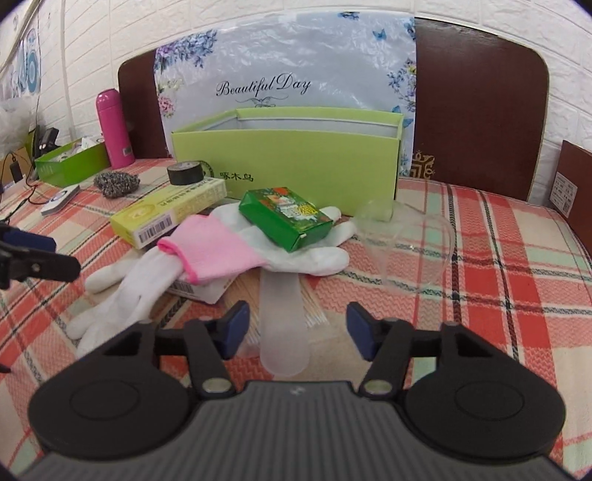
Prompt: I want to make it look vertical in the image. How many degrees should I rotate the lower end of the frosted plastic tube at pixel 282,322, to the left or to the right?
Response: Turn it left by 3°.

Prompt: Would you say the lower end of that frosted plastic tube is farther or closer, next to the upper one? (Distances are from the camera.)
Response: Closer.

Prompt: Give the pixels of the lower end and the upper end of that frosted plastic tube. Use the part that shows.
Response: 285,376 and 279,268

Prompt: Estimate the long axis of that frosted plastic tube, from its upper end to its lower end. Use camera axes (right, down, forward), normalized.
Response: [0.08, 0.67, -0.74]

